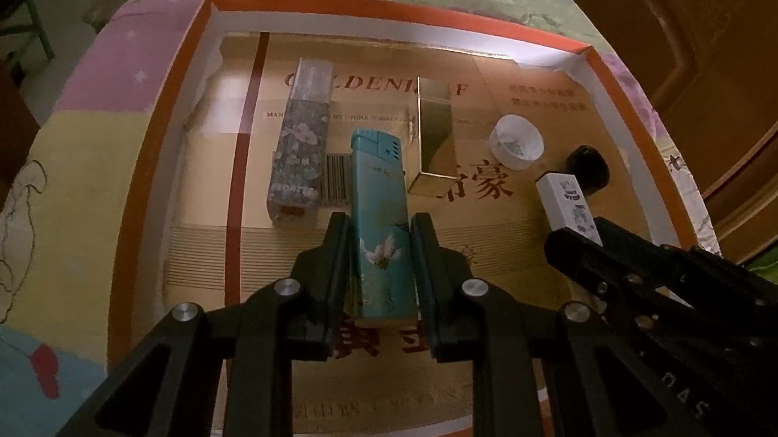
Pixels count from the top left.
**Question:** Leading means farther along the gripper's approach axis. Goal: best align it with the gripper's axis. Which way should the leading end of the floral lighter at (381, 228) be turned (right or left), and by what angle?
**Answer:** Turn it 5 degrees right.

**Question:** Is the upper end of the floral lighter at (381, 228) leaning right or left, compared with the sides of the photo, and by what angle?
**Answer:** 5 degrees left.

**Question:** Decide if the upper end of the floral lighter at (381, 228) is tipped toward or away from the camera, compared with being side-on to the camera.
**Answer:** Away from the camera.

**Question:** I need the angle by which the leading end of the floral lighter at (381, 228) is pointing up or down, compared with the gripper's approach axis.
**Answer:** 36 degrees up.

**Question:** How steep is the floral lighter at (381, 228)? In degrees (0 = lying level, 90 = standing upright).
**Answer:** 0 degrees.

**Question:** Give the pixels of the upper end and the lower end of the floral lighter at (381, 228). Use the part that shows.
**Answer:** (374, 128) and (389, 327)

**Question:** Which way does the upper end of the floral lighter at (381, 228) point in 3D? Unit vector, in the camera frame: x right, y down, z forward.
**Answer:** (-0.08, -0.91, 0.41)

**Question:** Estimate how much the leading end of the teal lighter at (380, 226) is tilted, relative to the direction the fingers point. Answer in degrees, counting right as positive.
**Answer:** -5

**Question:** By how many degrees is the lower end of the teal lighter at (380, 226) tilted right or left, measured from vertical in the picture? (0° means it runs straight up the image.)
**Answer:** 4 degrees right.

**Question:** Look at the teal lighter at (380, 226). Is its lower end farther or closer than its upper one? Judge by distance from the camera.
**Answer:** Closer.

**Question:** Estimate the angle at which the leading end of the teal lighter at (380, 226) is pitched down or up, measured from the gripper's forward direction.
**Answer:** 36 degrees up.

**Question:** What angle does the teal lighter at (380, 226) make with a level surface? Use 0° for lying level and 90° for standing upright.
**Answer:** 0 degrees.

